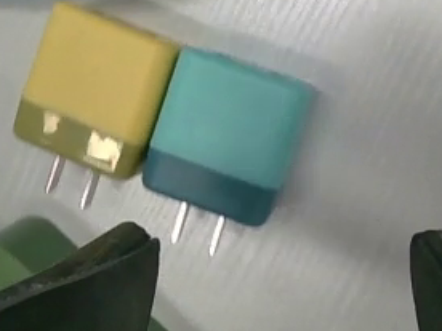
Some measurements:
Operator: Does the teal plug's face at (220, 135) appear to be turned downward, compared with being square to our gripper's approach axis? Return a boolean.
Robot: false
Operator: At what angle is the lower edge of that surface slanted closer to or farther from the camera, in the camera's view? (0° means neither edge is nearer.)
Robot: 4 deg farther from the camera
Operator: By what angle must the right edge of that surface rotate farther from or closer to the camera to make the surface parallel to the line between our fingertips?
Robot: turn it 7 deg farther from the camera
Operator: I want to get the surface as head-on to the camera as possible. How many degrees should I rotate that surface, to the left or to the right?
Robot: turn it 13 deg to the right
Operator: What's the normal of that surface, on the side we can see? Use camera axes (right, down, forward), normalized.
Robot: [-0.22, 0.12, -0.97]
